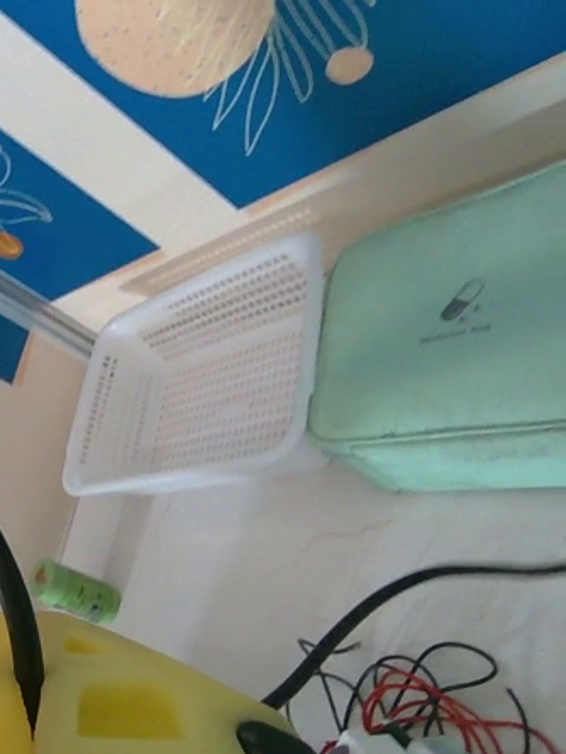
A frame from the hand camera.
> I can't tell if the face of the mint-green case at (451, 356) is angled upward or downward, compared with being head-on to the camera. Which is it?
upward
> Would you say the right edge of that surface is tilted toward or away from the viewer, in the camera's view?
toward the viewer
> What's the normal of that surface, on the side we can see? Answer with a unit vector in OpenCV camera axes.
[-0.58, -0.47, -0.67]
